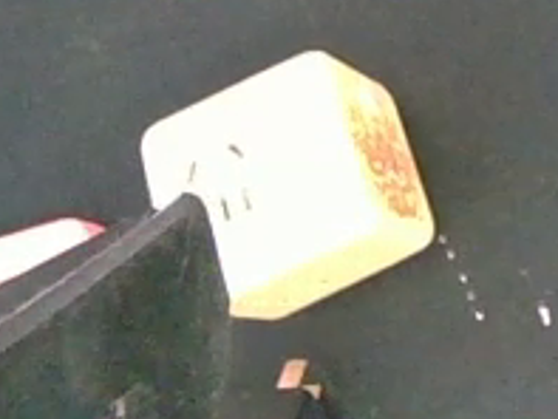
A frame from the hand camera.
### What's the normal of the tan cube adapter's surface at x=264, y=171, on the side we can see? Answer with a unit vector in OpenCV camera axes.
[-0.47, -0.18, -0.87]

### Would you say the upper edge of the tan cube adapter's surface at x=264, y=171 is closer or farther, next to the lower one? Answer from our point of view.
Farther.

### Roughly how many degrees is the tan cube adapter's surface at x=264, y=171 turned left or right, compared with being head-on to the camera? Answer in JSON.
{"direction": "left", "degrees": 29}

